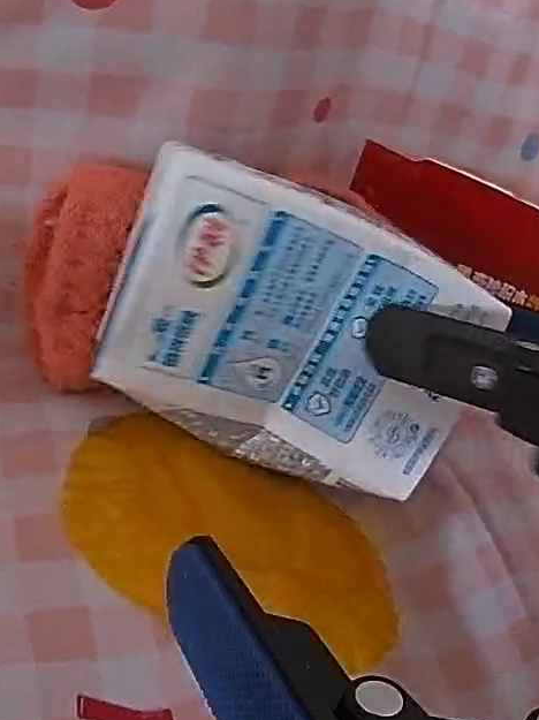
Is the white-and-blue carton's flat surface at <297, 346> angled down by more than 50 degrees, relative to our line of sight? no
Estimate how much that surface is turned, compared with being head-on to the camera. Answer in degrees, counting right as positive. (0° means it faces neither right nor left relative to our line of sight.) 10
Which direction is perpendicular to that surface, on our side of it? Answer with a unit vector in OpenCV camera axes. x=0.12, y=0.44, z=-0.89
